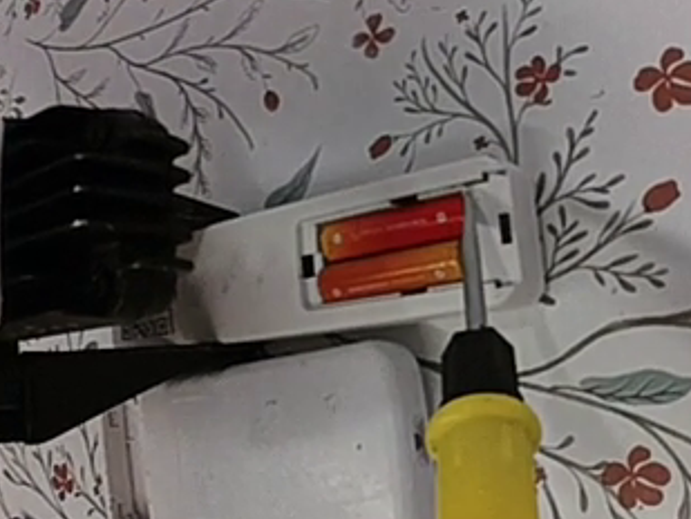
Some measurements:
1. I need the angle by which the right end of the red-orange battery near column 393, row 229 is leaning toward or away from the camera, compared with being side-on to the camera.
31 deg toward.
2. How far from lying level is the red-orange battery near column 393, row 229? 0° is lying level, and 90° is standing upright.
1 deg.
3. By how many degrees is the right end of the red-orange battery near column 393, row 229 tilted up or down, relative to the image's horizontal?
11 deg up.
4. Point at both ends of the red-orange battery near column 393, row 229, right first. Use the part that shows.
column 466, row 215 and column 319, row 244
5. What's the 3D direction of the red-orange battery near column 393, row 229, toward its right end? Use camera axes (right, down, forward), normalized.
x=0.81, y=-0.15, z=-0.57
